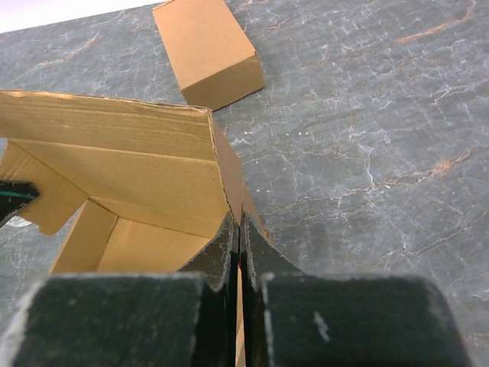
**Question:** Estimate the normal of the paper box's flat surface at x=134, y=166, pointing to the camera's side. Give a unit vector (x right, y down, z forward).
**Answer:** [-0.25, 0.86, -0.44]

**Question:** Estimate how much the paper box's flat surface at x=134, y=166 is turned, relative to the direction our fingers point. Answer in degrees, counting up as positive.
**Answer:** -13

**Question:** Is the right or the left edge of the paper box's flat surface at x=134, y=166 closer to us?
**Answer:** right

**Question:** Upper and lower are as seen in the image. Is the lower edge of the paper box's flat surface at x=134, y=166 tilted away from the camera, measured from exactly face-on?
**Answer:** yes

